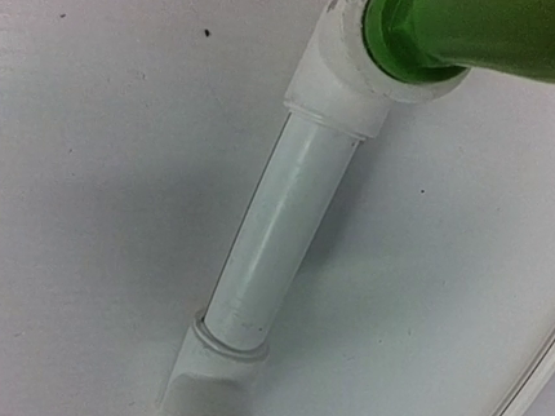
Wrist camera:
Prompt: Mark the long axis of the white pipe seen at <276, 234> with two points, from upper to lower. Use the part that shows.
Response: <330, 125> and <225, 344>

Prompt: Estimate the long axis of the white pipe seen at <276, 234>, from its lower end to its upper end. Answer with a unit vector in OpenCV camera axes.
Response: (0.42, -0.88, -0.24)

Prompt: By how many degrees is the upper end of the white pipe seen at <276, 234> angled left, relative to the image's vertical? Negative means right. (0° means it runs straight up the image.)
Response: -26

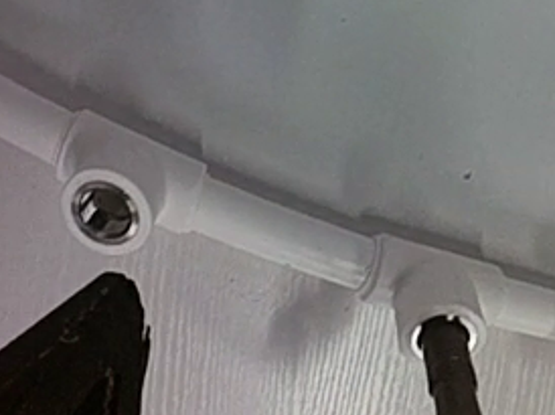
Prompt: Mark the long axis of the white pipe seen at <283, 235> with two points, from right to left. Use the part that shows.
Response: <371, 267> and <197, 200>

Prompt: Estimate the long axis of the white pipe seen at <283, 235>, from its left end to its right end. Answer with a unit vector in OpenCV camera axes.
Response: (0.91, 0.36, 0.19)

